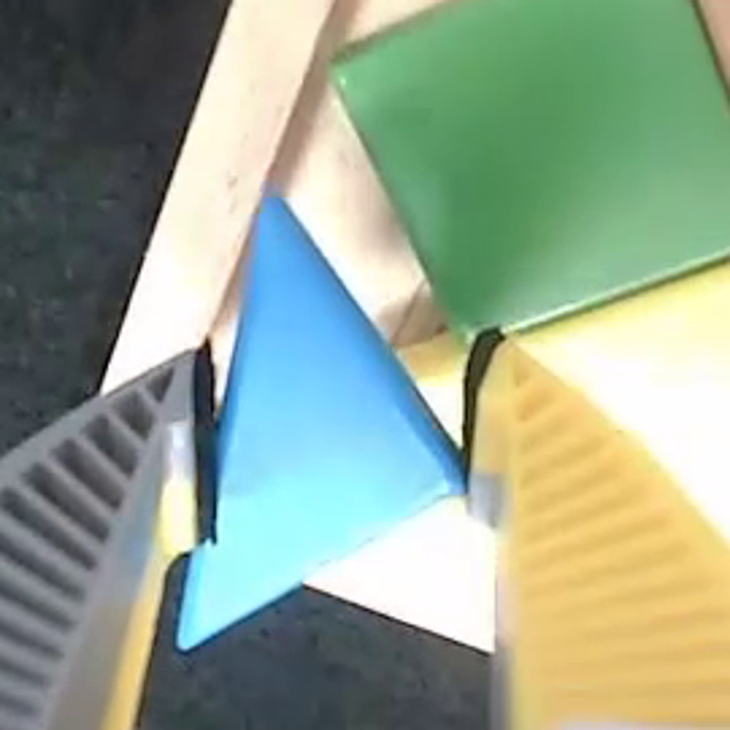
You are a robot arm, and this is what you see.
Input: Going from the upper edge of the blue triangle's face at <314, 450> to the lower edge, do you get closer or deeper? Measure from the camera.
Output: deeper
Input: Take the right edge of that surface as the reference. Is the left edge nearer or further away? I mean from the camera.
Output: further away
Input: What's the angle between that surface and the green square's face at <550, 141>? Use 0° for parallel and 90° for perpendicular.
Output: 5 deg
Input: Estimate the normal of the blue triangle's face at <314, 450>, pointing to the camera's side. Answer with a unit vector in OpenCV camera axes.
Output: [-0.09, 0.40, -0.91]
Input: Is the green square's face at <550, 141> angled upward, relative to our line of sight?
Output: no
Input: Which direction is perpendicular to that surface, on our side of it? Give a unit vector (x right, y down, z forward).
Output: [-0.04, 0.47, -0.88]
